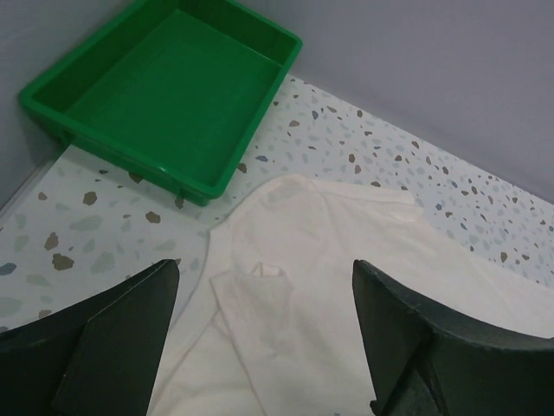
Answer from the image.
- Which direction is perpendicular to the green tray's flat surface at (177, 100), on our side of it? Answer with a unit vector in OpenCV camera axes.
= x=0.32, y=-0.45, z=-0.83
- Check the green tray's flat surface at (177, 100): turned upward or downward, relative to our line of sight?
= up
